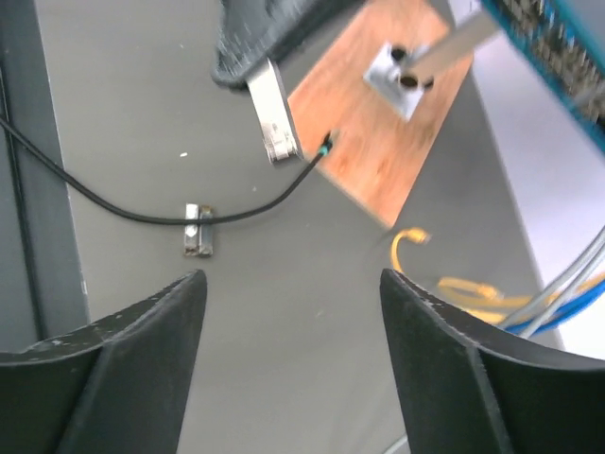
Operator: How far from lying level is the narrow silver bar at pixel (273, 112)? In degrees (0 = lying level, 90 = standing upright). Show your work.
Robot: Ends: lower (287, 159); upper (258, 62)
Axis, upper to lower (right, down, forward): (0.28, 0.96, 0.01)
Up: (0.44, -0.22, -0.87)
Result: 5°.
